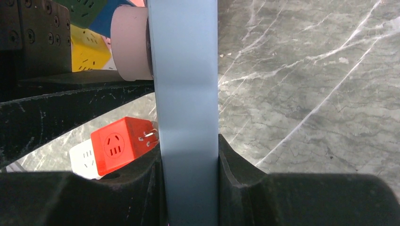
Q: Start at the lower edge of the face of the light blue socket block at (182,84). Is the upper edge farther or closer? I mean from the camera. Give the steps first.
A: Normal (right, down, forward): [0.01, 0.28, -0.96]
Result: closer
